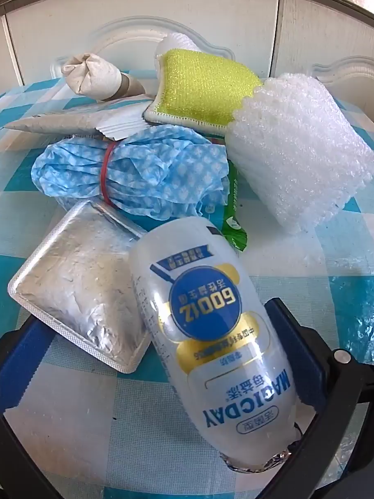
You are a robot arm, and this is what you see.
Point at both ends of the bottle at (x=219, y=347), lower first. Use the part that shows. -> (x=272, y=466) and (x=162, y=225)
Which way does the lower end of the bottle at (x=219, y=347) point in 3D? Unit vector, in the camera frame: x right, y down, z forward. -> x=0.42, y=0.87, z=-0.25
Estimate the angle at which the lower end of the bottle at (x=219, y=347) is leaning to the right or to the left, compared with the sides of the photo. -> 25° right
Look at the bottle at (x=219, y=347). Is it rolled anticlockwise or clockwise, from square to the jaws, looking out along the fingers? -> anticlockwise
